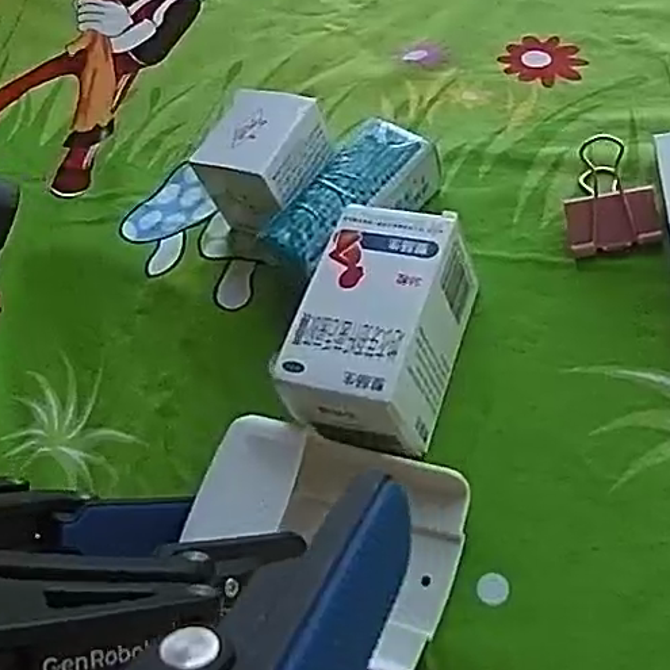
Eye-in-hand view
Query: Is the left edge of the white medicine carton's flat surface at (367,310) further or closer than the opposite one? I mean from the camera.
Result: Further
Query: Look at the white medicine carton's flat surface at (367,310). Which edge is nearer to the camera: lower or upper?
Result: The lower edge
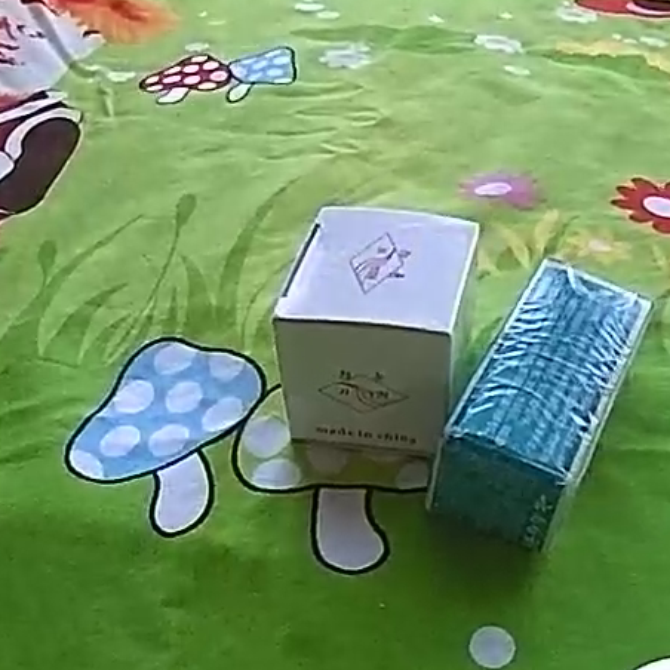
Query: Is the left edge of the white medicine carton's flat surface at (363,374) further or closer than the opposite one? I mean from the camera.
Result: Further
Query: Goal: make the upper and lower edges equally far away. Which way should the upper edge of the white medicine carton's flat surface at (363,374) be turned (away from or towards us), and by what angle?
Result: Turn it away from us by 45°
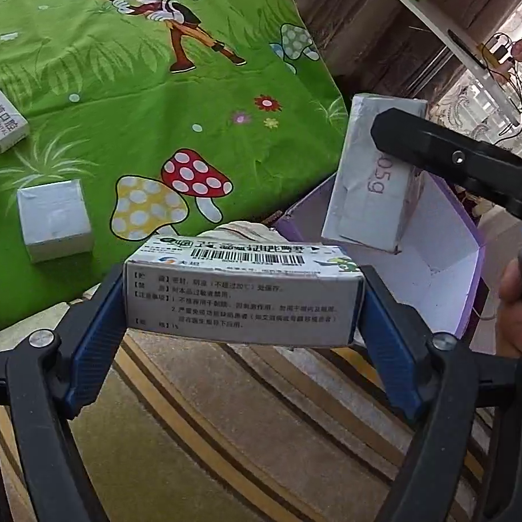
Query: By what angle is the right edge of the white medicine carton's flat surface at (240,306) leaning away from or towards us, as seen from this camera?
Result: Towards us by 4°
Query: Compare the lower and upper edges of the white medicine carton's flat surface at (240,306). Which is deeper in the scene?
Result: The lower edge
